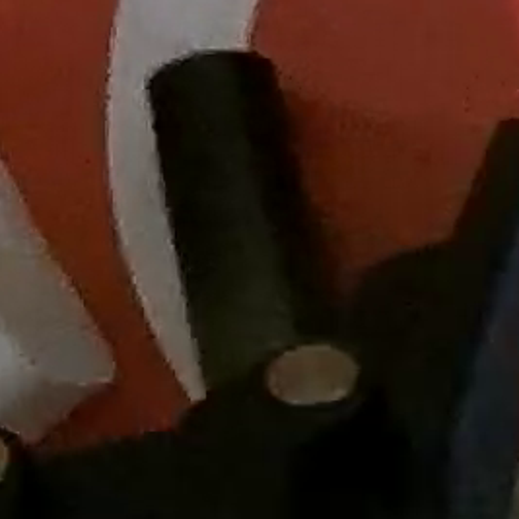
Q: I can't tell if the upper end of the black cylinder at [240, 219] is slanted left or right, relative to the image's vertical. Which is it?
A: left
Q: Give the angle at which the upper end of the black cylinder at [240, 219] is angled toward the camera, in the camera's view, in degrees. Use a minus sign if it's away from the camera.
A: -17
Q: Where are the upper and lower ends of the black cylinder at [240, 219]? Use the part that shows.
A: [212, 50] and [276, 386]
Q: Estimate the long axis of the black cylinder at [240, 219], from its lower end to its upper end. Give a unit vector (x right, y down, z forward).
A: [-0.17, -0.95, 0.26]
